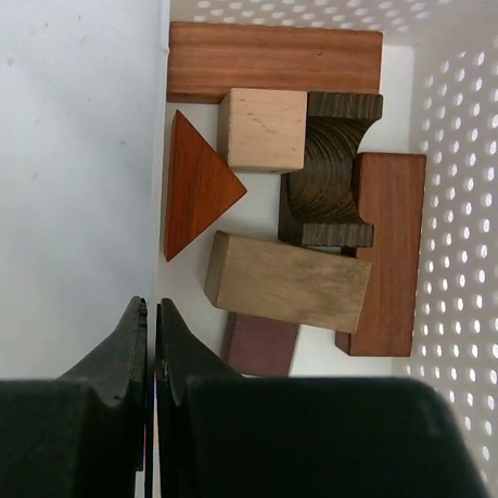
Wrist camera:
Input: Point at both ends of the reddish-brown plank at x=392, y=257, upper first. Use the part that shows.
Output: x=397, y=152 and x=386, y=361
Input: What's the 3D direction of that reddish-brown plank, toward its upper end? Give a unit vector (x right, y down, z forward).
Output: x=0.02, y=-0.99, z=-0.13
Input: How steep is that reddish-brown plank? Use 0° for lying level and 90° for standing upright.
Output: 3°.
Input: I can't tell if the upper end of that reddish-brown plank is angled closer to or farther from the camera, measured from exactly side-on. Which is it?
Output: Closer to the camera.
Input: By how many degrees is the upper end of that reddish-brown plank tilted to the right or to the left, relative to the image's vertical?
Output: 3° to the right.
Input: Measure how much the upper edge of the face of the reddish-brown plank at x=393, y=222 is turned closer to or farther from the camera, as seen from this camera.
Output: 4° closer to the camera.
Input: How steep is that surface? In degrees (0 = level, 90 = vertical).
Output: 20°.
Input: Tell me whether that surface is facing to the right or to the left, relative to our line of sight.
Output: To the right.
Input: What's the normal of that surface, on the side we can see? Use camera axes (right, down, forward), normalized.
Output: x=0.29, y=0.11, z=-0.95
